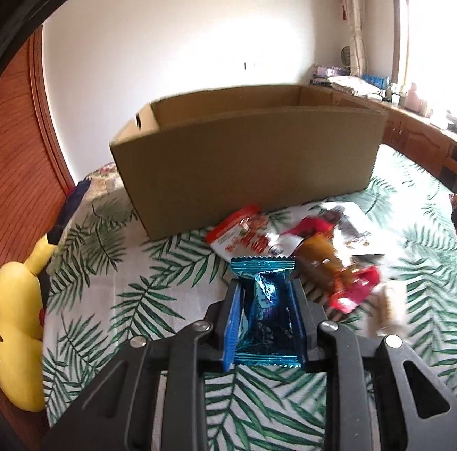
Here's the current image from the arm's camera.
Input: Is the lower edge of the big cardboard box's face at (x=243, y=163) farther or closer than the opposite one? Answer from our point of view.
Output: farther
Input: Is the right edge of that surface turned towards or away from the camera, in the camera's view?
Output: away
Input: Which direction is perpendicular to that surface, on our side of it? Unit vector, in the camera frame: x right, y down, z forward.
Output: [0.23, 0.68, -0.69]
